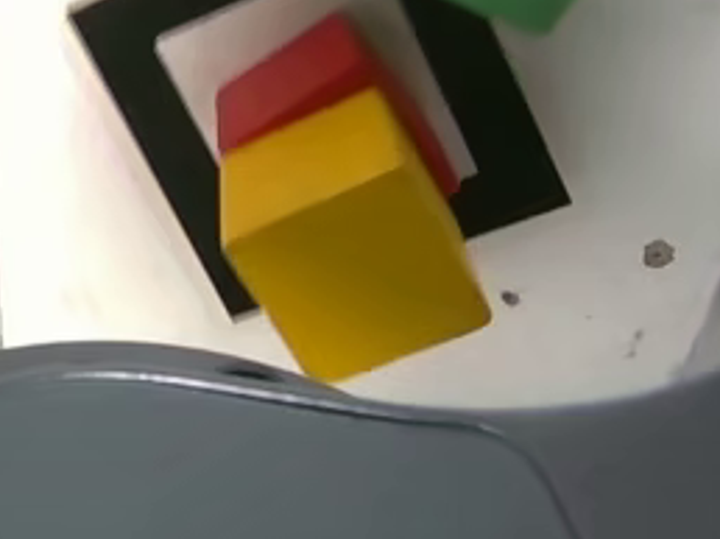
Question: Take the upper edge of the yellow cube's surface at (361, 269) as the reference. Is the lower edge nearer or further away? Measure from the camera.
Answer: further away

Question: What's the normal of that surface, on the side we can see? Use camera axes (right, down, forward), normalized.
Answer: (0.15, 0.56, -0.82)

